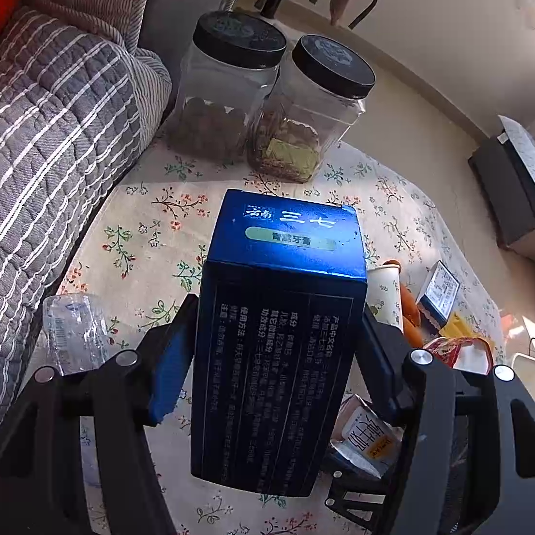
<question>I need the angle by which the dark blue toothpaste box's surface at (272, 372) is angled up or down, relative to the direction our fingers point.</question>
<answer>up by 14°</answer>
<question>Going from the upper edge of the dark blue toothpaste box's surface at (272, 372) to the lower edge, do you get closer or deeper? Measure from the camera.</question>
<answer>deeper</answer>
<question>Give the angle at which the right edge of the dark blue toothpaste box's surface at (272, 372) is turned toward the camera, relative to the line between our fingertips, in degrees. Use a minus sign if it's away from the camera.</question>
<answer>0</answer>
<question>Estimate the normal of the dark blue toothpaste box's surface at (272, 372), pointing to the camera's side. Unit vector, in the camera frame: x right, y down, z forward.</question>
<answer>x=0.00, y=0.16, z=-0.99</answer>
